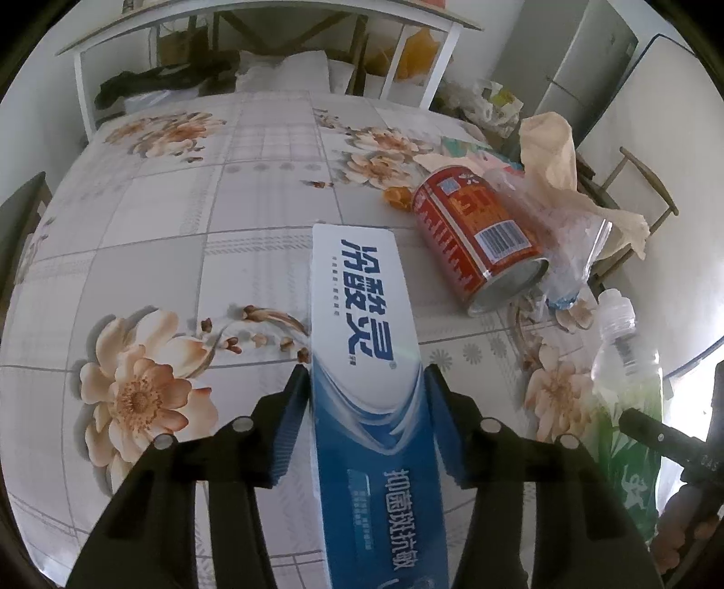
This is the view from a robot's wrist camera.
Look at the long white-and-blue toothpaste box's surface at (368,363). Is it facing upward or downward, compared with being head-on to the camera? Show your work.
Normal (right, down, forward): [0.19, -0.59, -0.79]
Result: Upward.
